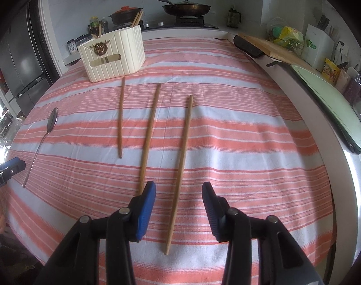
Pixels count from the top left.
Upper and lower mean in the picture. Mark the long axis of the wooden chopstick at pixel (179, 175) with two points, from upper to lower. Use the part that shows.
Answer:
(192, 94) and (166, 254)
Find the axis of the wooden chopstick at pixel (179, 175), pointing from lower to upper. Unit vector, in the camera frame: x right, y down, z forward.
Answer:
[0.14, -0.79, 0.59]
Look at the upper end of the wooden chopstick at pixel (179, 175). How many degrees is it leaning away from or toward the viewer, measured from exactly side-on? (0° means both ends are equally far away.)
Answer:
Away by 33 degrees
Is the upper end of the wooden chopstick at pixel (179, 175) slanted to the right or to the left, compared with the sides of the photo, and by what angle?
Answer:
Right by 9 degrees
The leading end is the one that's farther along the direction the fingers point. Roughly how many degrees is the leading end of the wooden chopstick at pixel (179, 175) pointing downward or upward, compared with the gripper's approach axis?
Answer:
Up by 41 degrees
